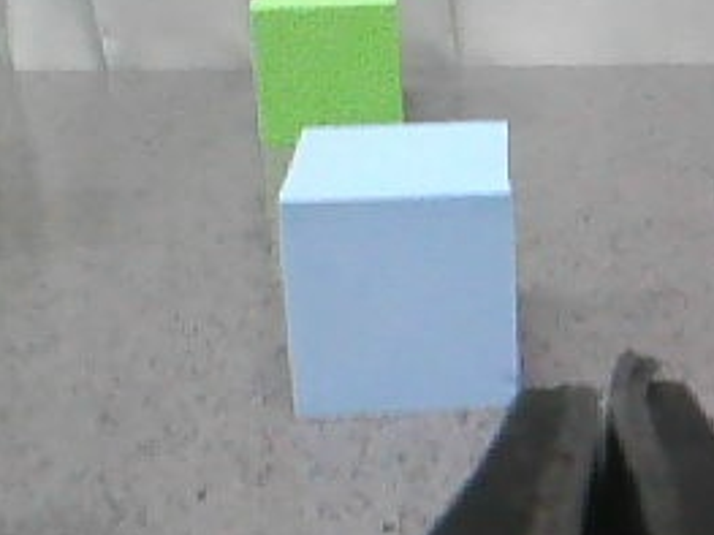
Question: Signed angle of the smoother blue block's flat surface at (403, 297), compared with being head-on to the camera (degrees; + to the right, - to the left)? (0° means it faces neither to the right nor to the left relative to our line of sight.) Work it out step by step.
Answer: Normal (right, down, forward): (-0.06, 0.40, -0.91)
Result: -2

